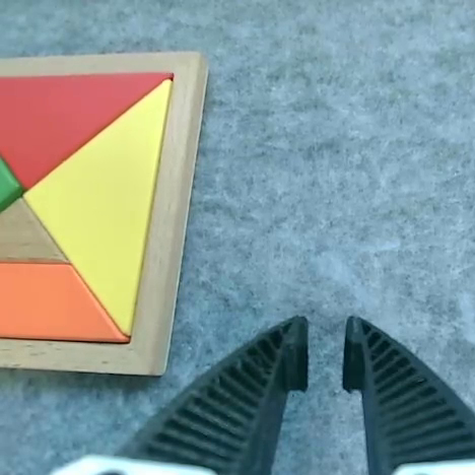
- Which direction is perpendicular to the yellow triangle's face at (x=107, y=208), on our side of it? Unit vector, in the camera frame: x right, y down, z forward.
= x=-0.27, y=-0.31, z=-0.91
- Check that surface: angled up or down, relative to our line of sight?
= Up.
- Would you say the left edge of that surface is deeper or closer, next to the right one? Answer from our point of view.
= Deeper.
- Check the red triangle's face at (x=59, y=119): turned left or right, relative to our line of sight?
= Left.
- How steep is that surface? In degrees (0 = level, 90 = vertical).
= 1°.
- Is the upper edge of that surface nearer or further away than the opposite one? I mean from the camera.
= Further away.
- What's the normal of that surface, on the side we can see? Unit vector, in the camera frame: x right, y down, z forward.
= x=-0.29, y=-0.31, z=-0.90
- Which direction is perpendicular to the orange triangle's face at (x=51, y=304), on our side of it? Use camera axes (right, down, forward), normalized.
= x=-0.29, y=-0.28, z=-0.91
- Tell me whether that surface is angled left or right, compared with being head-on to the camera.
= Left.
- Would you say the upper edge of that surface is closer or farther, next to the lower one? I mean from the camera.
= Farther.
